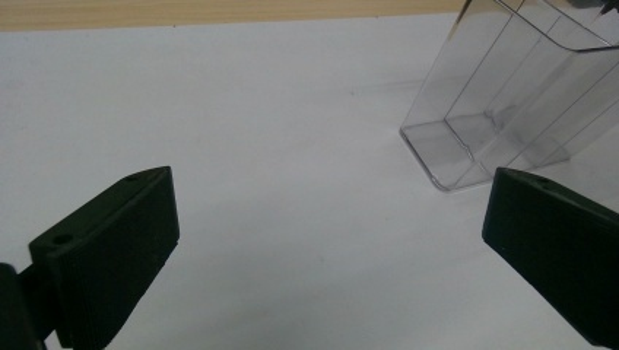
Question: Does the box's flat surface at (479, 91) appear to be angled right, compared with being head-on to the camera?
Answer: No

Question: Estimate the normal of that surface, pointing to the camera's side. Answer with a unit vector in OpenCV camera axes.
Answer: [-0.93, 0.22, -0.28]

